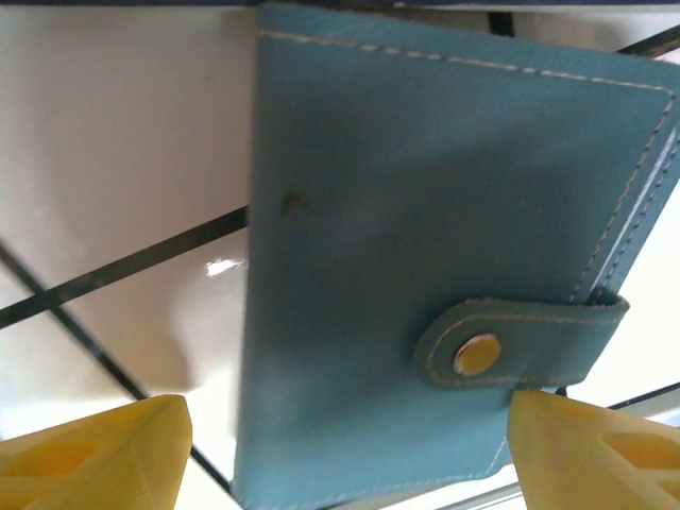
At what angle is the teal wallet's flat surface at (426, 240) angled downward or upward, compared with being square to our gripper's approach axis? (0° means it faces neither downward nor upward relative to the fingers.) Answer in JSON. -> {"direction": "down", "degrees": 3}
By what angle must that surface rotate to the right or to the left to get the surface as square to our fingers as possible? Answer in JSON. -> {"turn": "left", "degrees": 11}
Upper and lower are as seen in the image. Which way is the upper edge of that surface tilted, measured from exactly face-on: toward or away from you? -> Toward.
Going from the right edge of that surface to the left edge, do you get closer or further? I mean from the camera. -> Closer.
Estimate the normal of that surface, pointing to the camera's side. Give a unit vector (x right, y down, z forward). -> x=0.19, y=0.46, z=-0.87
